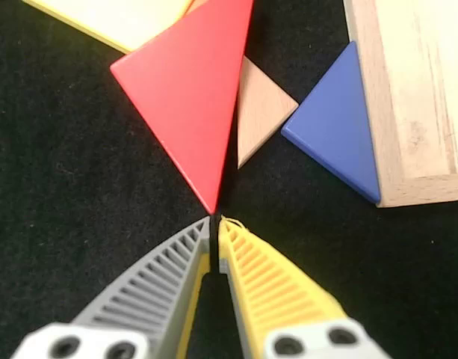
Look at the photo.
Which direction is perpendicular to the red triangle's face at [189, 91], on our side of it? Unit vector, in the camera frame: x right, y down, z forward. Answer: (0.02, -0.08, -1.00)
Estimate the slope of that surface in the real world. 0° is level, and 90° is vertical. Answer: 3°.
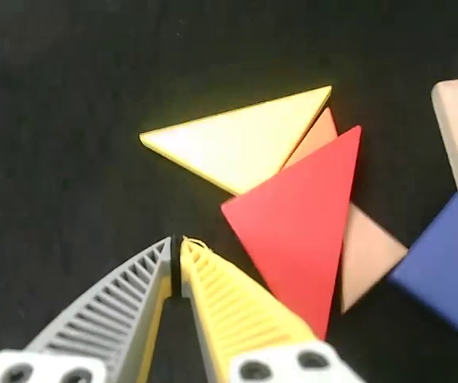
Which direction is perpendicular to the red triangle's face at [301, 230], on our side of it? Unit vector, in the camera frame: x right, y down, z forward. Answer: (-0.09, -0.32, -0.94)
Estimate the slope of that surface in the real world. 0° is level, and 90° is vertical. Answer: 2°.
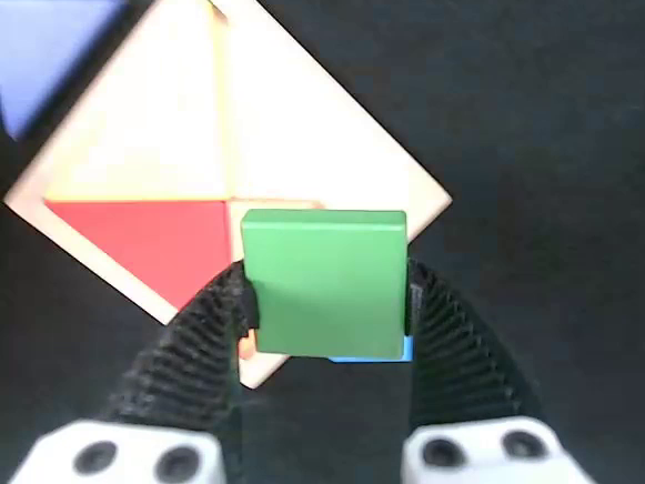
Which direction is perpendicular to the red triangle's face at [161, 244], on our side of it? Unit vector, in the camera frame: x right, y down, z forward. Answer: (0.03, 0.44, -0.90)
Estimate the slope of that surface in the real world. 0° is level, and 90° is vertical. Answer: 4°.
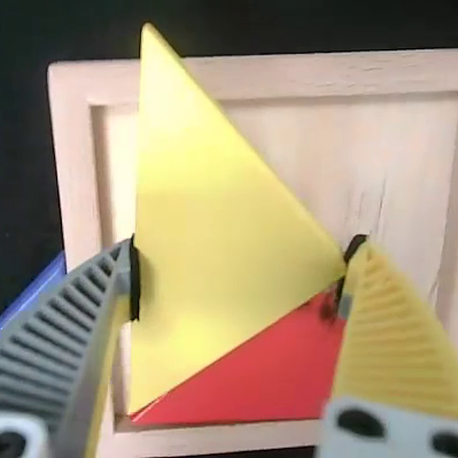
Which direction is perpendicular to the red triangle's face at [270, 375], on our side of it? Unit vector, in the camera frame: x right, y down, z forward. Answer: (0.22, 0.38, -0.90)
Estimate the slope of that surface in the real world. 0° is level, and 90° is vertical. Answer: 4°.
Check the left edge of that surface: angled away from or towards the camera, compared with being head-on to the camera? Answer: Towards.
